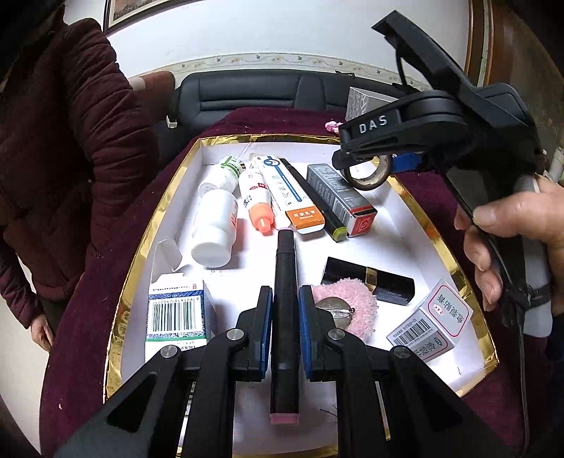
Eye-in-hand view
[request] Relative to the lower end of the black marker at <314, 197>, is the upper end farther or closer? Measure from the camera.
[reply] Farther
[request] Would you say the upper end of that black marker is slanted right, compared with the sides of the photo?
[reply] No
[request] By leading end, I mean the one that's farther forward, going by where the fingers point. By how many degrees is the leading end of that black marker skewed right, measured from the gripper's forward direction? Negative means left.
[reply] -25
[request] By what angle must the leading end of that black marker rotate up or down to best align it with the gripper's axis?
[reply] Turn it 34° down
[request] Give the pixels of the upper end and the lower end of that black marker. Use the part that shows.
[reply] <281, 157> and <345, 238>
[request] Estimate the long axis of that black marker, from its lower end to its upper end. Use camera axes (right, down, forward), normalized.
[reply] [-0.36, -0.68, 0.63]
